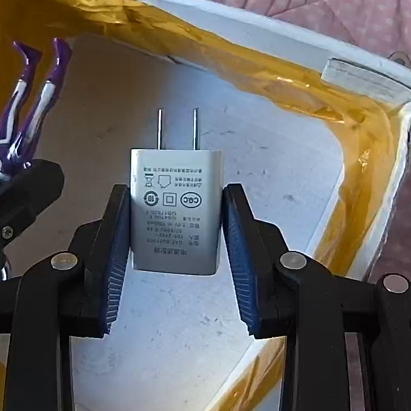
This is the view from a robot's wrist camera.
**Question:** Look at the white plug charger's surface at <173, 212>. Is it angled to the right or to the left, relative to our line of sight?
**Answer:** left

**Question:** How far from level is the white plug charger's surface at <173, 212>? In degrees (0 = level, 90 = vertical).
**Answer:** 10 deg

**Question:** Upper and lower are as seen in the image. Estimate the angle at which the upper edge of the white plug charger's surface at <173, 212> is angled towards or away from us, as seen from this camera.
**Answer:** towards by 10 deg

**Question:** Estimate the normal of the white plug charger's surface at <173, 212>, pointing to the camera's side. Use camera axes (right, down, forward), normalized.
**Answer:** (-0.07, 0.16, -0.98)

